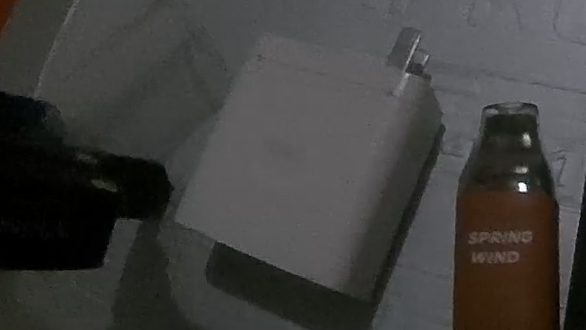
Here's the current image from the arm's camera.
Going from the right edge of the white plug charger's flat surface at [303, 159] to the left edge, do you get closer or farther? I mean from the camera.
farther
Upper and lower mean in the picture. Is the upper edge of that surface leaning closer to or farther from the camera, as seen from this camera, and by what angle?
20 degrees farther
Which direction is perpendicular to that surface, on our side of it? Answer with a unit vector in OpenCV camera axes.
(-0.37, -0.31, -0.88)
